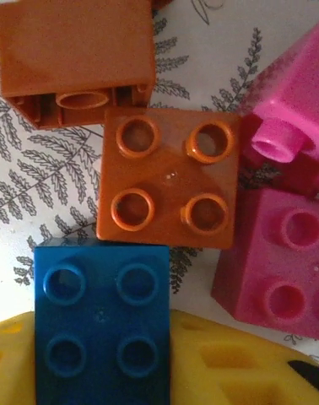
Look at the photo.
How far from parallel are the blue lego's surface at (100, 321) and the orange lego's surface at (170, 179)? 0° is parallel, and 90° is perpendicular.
2 deg
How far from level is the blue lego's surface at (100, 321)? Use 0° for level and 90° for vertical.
0 deg
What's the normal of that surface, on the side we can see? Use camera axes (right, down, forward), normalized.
[0.13, 0.00, -0.99]
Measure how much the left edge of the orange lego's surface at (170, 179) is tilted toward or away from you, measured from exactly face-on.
7 deg toward
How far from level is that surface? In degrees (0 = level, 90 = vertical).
2 deg
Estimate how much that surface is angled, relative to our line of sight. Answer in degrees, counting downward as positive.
-5
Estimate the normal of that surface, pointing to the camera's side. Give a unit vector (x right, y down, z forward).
[0.09, -0.02, -1.00]
